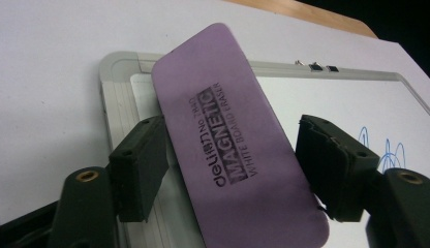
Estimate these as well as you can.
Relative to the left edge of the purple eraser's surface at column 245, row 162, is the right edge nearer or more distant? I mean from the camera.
nearer

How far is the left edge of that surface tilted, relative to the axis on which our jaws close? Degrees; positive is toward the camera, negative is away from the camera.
-20

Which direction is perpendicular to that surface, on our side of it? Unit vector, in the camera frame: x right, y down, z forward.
(-0.33, -0.18, -0.93)

